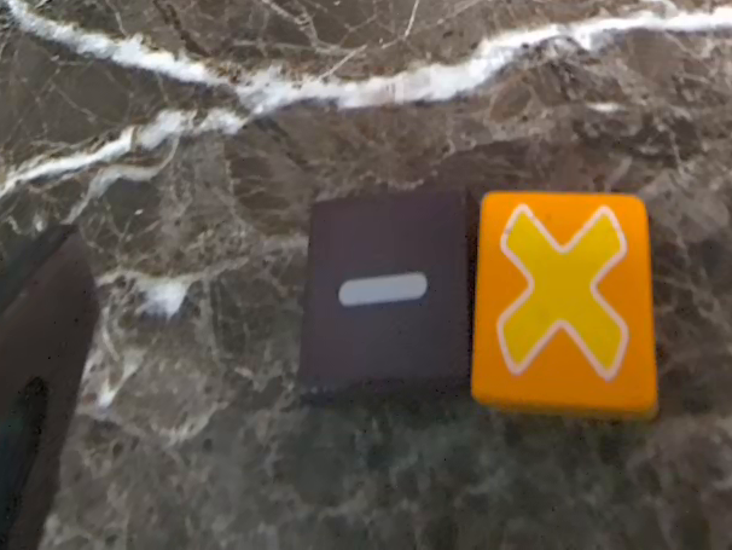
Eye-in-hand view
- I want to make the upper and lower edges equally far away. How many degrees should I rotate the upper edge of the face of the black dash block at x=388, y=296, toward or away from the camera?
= turn it toward the camera by 9°
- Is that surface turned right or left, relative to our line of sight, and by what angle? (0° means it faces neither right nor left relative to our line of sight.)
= left by 17°
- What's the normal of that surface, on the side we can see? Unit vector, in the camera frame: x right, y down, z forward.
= [-0.30, -0.18, -0.94]
